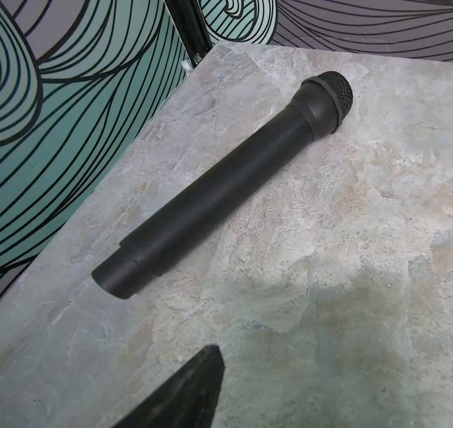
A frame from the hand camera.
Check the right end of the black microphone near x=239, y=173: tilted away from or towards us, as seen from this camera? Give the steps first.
Ends: right x=346, y=80; left x=105, y=290
Axis, left to right (right, down, forward): [0.71, -0.69, 0.13]
Result: Away from us.

